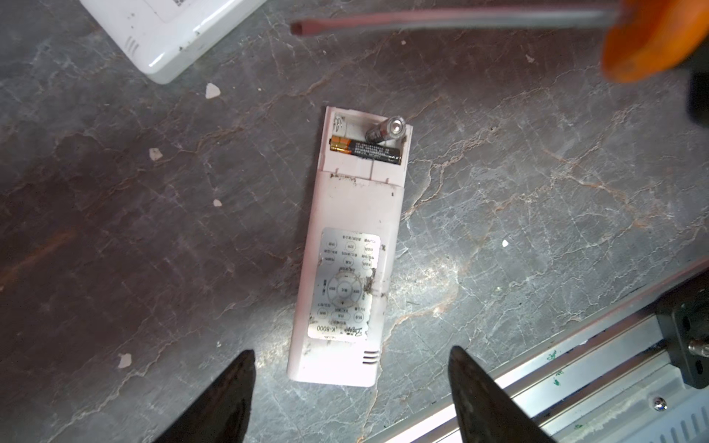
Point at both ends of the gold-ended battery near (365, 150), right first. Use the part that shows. (401, 157) and (329, 142)
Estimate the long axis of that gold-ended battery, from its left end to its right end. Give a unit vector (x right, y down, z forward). (0.97, 0.15, 0.18)
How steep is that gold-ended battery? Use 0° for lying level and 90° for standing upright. 2°.
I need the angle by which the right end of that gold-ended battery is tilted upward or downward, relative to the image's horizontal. Down by 12°.
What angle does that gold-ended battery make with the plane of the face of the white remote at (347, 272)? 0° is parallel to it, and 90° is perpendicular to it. 2°.
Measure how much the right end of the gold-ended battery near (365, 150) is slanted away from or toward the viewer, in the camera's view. Away by 10°.
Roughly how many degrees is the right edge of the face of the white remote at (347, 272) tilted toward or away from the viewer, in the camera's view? Away by 7°.
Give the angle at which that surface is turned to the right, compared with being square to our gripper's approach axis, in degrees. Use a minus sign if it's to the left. 8
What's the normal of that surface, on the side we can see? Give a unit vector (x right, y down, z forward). (0.14, 0.01, -0.99)
